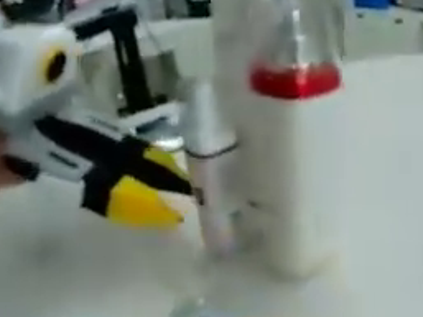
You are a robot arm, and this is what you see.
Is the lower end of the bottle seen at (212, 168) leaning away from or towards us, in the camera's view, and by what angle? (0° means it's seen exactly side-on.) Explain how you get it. Ends: lower (226, 256); upper (200, 80)
Axis, upper to lower (right, down, forward): (0.13, 0.89, 0.43)
Result: 29° away from us
